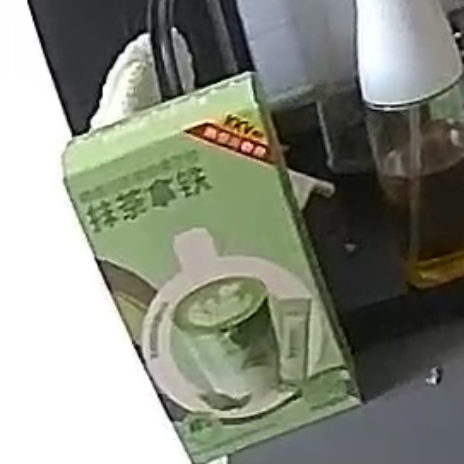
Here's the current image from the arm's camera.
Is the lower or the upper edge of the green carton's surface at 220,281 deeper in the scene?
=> lower
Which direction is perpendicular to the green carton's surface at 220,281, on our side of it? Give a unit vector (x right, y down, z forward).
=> [0.01, 0.48, -0.88]
